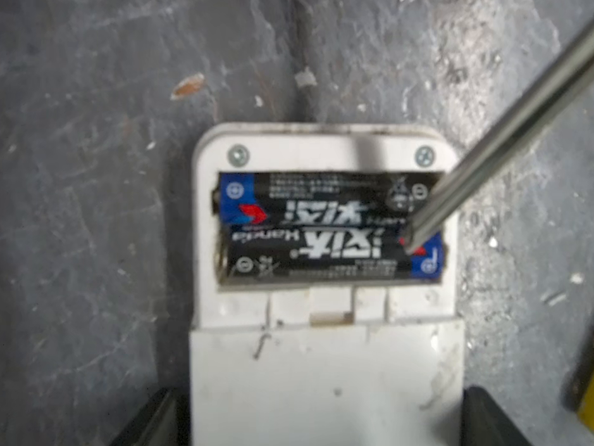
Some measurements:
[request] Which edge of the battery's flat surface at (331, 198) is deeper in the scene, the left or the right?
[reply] the right edge
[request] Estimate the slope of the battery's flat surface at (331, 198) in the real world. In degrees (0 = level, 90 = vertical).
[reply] 3 deg
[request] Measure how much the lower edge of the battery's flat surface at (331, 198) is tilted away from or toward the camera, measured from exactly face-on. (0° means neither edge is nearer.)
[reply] away from the camera by 7 deg
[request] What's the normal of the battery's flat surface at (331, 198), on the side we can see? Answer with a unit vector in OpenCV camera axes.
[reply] x=0.07, y=0.18, z=-0.98
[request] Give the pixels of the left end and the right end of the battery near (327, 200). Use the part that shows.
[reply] (216, 201) and (440, 198)
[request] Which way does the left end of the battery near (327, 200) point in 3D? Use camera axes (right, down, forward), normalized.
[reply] x=-1.00, y=0.02, z=-0.07
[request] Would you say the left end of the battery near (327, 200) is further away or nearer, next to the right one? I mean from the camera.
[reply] nearer
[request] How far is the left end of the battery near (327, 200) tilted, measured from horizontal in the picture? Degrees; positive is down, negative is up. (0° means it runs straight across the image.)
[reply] 1
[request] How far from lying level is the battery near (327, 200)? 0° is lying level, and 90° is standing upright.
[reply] 1 deg
